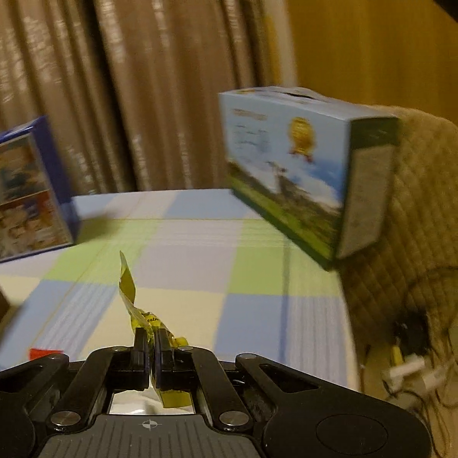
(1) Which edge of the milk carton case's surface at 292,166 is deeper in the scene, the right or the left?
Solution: Left.
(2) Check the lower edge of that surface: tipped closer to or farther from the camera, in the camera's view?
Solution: Farther.
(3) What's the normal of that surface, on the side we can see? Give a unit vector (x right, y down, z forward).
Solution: (-0.87, 0.30, -0.40)
